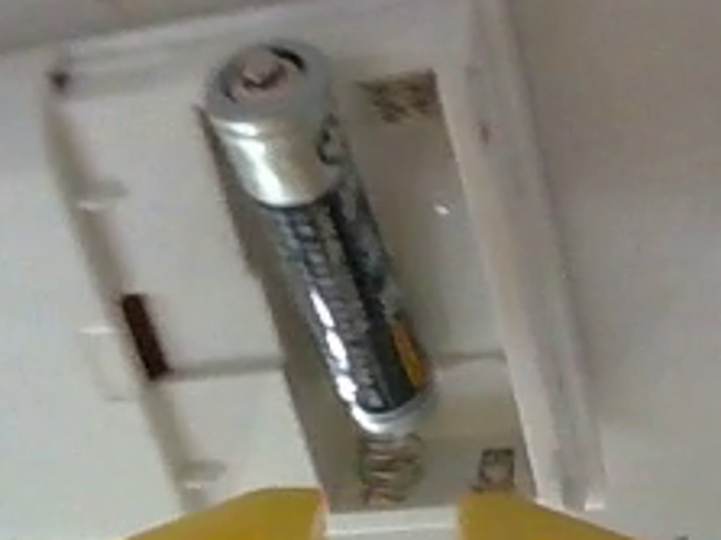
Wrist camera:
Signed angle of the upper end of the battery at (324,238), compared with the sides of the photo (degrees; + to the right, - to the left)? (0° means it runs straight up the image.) -23
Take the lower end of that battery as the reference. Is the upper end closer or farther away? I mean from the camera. Closer
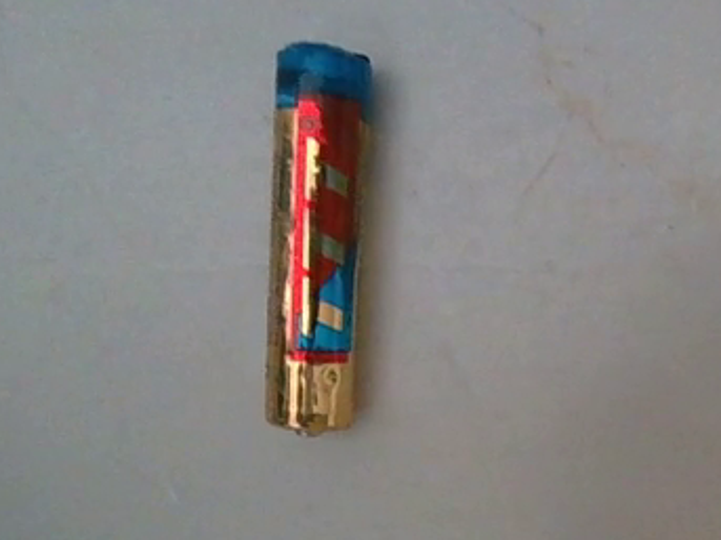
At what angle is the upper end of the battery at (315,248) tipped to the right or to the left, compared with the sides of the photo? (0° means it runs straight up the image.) 3 degrees right
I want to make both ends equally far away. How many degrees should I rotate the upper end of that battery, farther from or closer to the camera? Turn it 1 degree farther from the camera
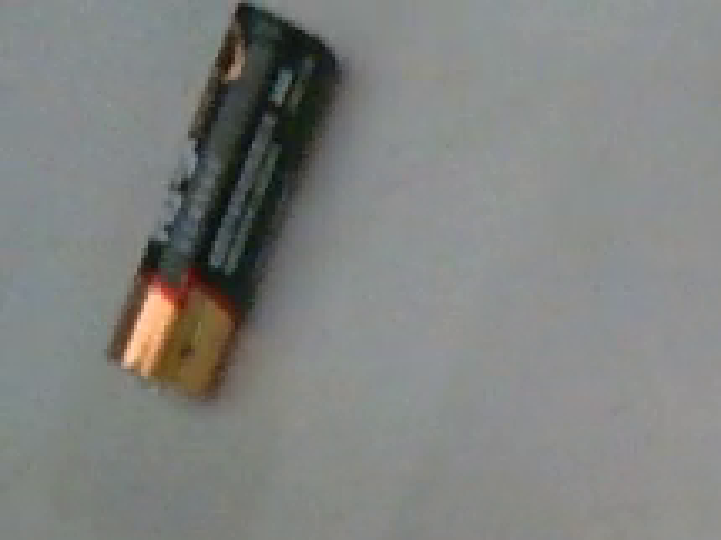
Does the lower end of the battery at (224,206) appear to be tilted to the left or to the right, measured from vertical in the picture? Left
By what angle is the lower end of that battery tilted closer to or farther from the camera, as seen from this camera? 1 degree closer
